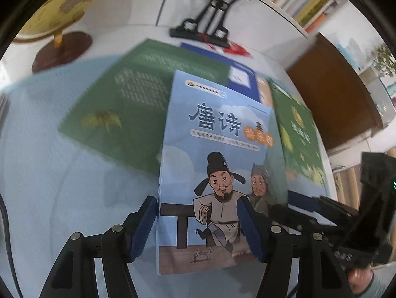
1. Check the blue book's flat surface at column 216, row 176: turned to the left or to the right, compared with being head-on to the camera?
Right.
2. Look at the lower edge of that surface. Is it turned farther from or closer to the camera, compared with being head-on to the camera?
Closer.
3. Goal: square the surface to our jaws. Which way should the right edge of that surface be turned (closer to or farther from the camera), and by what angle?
Turn it 19° closer to the camera.
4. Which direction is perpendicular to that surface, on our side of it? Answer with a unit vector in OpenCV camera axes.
(0.35, -0.34, -0.87)
